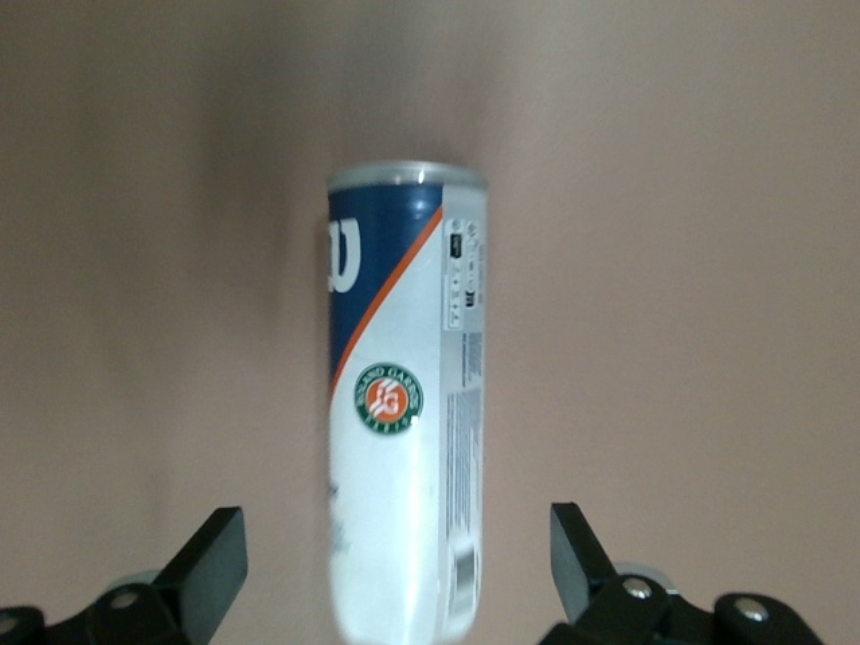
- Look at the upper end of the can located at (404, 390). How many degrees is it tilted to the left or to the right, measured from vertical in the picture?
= 1 degree left.
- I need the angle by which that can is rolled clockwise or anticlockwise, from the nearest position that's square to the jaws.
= 0 degrees.
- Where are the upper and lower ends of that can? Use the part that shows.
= (401, 161) and (407, 644)
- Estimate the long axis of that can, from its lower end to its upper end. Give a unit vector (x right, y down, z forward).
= x=-0.01, y=-1.00, z=-0.02
